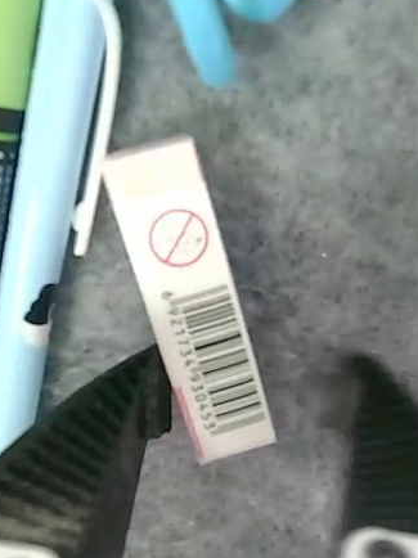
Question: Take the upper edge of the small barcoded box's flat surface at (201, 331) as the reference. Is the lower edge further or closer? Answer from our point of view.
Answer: Further

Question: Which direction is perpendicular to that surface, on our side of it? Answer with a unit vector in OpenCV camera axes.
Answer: [0.08, 0.37, -0.92]

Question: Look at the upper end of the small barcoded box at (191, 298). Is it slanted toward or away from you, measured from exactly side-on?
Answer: Toward me

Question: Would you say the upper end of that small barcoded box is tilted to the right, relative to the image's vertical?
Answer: Nope

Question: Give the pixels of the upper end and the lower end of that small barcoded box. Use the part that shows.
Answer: (146, 144) and (236, 454)

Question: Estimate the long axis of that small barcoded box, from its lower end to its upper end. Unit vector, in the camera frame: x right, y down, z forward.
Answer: [-0.24, -0.90, -0.37]

